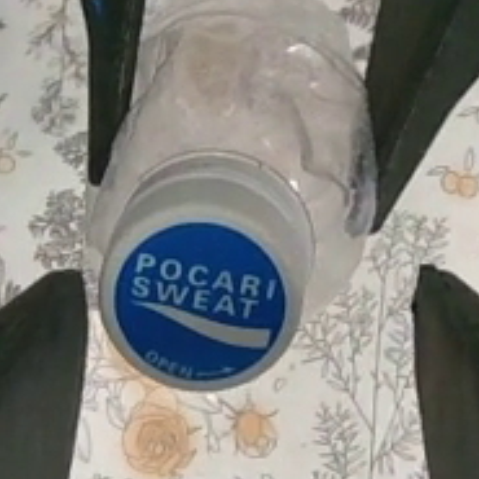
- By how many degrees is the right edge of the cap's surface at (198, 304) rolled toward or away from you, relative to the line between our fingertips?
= Away by 2 deg
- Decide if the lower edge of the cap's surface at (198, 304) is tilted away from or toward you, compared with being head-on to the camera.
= Away
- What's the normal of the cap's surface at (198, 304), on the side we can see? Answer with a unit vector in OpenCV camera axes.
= x=0.01, y=0.27, z=-0.96
